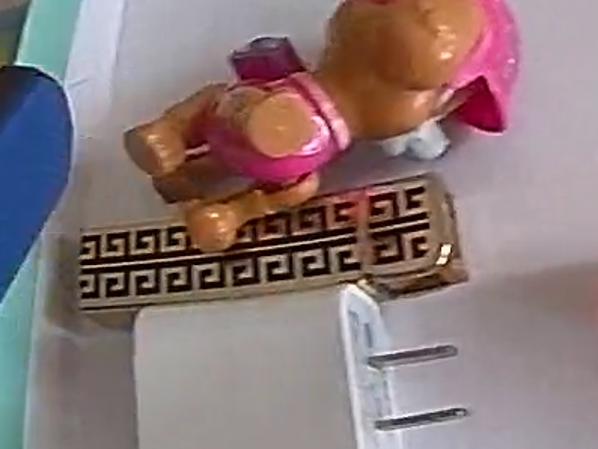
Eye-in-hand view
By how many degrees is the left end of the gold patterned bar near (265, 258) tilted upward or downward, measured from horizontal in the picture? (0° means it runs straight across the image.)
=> 10 deg down.
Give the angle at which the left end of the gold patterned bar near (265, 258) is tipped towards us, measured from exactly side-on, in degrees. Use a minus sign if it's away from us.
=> -21
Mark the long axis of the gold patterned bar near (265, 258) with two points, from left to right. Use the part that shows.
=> (71, 285) and (458, 219)
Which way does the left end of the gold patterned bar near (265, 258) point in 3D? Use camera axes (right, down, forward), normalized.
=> [-0.93, 0.20, 0.31]
